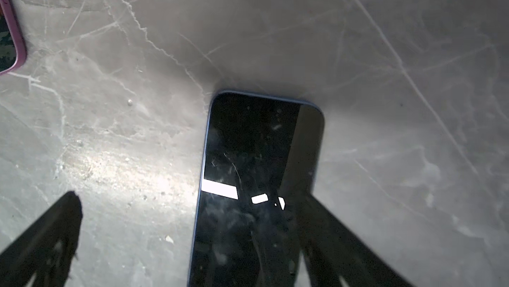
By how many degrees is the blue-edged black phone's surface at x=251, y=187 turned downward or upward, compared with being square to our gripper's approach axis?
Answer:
22 degrees up
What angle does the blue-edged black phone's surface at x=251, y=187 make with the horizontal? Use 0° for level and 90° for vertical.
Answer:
1 degree
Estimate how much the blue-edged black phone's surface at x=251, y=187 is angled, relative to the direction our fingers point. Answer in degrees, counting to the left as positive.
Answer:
7
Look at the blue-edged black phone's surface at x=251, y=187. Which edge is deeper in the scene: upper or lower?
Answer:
lower
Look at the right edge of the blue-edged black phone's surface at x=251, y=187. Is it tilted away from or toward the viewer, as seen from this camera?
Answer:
away
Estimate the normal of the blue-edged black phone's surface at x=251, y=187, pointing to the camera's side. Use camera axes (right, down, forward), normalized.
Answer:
(0.16, 0.36, -0.92)
